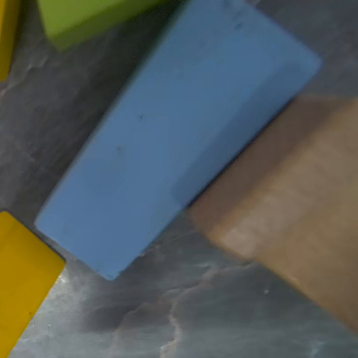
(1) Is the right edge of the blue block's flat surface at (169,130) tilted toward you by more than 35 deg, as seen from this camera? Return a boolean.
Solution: false
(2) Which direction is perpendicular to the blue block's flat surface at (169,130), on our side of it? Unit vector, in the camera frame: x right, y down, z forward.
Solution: [0.25, 0.25, -0.94]
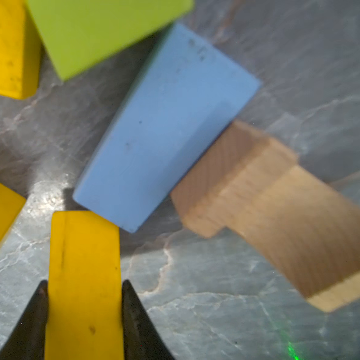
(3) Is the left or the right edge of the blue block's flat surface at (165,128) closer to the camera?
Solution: left
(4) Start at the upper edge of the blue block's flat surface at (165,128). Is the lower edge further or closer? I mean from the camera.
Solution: further
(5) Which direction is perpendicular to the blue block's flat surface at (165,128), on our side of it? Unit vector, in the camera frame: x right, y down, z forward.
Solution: [0.27, 0.47, -0.84]
